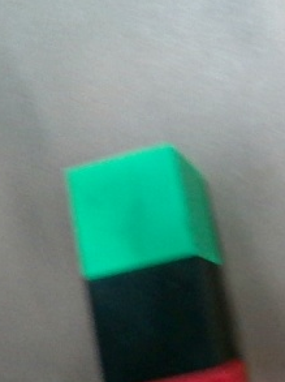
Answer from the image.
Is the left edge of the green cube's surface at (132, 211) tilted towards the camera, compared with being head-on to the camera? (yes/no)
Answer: no
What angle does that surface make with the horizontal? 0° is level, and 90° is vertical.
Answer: 1°
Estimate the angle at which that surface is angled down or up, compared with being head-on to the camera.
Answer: 13° up
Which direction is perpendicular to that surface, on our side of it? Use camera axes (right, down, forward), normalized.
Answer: x=-0.35, y=-0.24, z=-0.90
